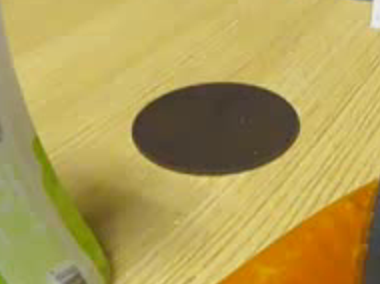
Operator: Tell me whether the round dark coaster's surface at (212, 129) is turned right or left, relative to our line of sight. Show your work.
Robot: Normal (right, down, forward): (-0.16, -0.77, -0.62)
Result: Left
